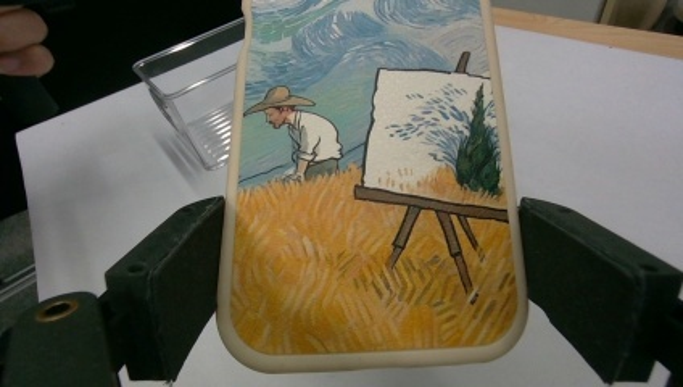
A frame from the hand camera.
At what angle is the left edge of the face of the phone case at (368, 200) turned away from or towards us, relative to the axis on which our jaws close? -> Away from us by 2 degrees.
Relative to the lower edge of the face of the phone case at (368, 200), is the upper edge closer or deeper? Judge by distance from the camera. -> Deeper.
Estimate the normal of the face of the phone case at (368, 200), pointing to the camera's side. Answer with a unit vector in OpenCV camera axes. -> x=-0.02, y=-0.23, z=-0.97
